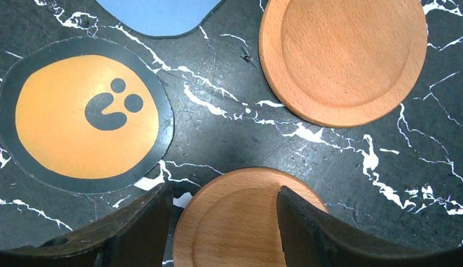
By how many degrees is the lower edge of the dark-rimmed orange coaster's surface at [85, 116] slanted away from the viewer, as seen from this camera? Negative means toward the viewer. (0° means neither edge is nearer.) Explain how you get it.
Normal (right, down, forward): [0.06, 0.00, -1.00]
Result: -3
